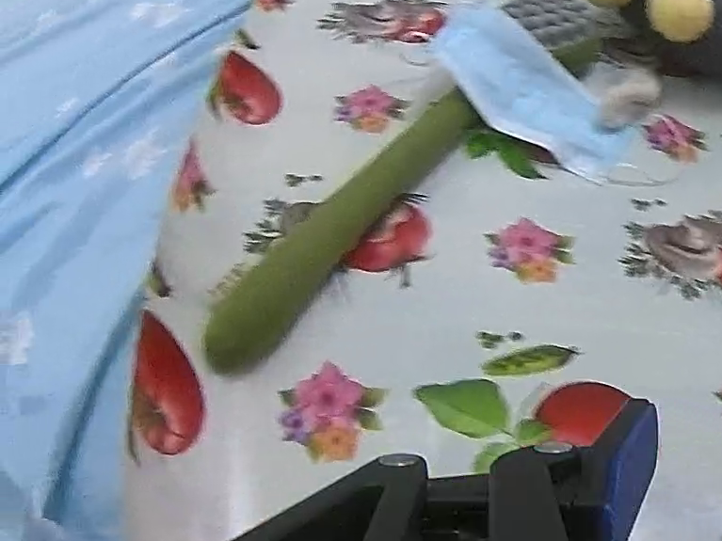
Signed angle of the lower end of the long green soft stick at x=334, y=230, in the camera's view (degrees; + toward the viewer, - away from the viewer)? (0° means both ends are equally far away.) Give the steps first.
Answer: Ends: lower x=211, y=367; upper x=470, y=103
Axis, upper to lower (right, down, forward): (-0.58, 0.61, -0.53)
Result: 36
